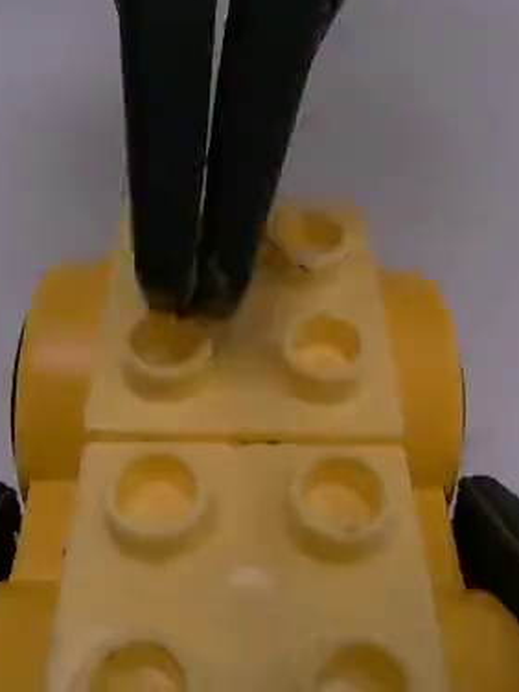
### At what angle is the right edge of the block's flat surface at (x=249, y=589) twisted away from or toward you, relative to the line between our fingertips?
0°.

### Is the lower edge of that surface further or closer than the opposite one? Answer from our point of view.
Closer.

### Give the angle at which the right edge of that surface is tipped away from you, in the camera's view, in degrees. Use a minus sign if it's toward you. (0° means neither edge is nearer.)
0

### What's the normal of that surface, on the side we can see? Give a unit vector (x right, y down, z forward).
x=0.01, y=-0.60, z=-0.80

